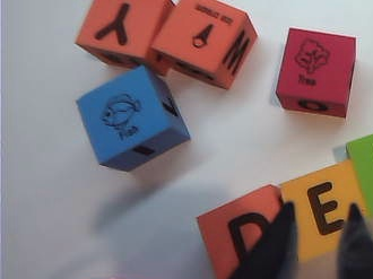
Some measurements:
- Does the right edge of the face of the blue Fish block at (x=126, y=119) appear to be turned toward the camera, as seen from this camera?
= yes
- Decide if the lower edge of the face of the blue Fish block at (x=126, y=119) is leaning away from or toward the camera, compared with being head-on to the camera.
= toward the camera
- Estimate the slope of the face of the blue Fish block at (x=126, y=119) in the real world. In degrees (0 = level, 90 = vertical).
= 1 degree
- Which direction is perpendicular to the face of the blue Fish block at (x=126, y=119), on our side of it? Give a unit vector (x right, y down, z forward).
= (-0.29, -0.13, -0.95)
